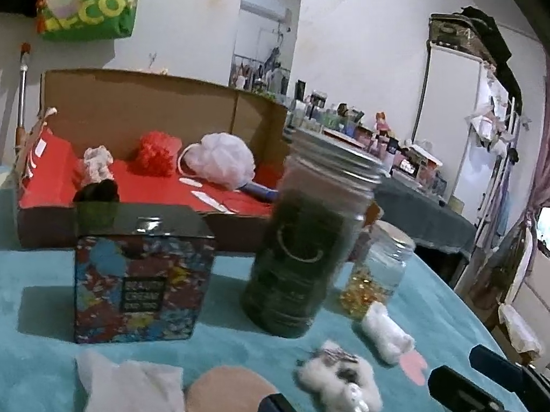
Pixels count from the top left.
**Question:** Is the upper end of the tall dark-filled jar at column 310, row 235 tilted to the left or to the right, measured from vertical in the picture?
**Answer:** Right

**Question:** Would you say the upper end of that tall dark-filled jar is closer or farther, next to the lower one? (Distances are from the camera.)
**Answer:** Closer

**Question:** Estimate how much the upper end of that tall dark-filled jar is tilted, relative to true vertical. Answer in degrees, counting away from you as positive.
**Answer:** 2

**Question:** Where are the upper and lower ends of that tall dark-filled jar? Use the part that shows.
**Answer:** column 339, row 133 and column 270, row 334

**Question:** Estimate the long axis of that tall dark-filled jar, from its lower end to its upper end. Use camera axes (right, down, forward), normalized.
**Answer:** x=0.28, y=-0.92, z=-0.26

